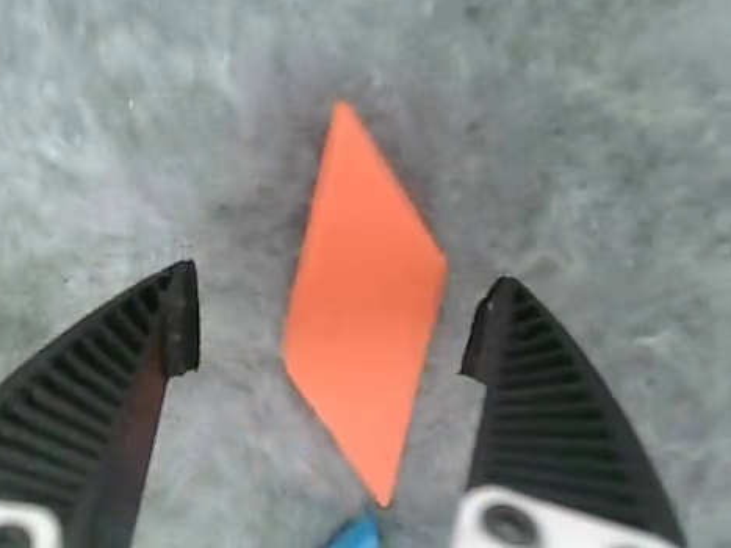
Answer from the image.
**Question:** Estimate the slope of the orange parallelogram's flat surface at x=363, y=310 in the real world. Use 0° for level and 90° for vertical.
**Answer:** 4°

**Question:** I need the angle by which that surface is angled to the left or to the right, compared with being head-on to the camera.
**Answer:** 13° right

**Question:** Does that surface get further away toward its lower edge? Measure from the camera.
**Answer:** yes

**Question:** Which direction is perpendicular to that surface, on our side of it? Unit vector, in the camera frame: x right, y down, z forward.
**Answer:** (0.22, 0.28, -0.93)

